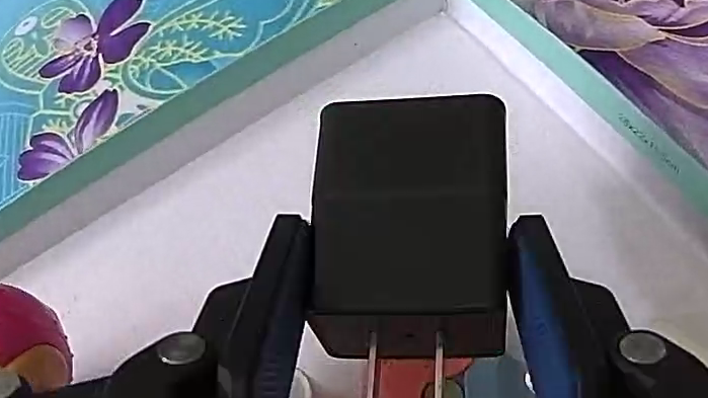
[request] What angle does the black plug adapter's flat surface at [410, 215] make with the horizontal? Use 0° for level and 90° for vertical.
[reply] 9 deg
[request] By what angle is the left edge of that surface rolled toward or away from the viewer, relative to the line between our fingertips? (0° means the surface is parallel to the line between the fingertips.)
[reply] 6 deg away
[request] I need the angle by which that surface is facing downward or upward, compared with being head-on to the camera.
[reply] 21 deg up
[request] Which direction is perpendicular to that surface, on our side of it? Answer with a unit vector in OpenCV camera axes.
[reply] [-0.16, -0.39, -0.91]
